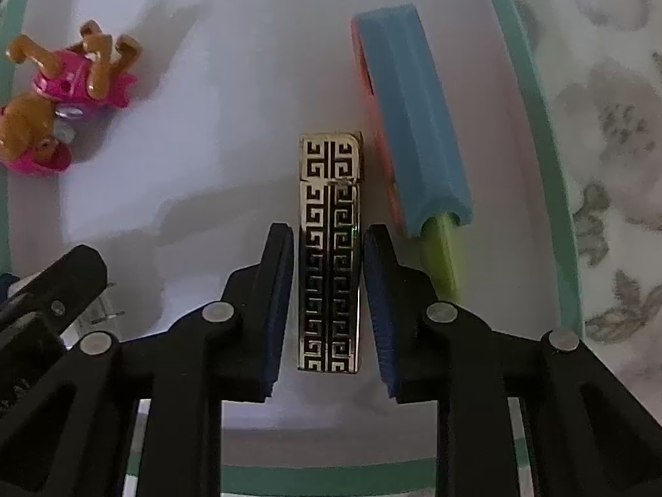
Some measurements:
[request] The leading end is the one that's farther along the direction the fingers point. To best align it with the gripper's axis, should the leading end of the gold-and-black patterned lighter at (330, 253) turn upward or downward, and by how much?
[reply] Turn it 63° down.
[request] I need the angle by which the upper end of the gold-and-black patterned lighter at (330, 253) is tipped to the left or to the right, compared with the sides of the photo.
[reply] 1° right.
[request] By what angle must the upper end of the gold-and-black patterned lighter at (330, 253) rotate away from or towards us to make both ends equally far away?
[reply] Turn it 6° away from us.
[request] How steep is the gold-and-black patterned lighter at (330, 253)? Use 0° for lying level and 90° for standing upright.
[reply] 1°.
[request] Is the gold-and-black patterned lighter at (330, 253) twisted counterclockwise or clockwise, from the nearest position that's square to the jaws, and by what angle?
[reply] 1° CW.
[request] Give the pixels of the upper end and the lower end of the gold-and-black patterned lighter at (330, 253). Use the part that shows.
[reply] (331, 132) and (328, 374)
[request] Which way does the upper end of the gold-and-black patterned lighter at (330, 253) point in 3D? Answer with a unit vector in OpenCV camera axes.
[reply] [0.01, -1.00, -0.08]
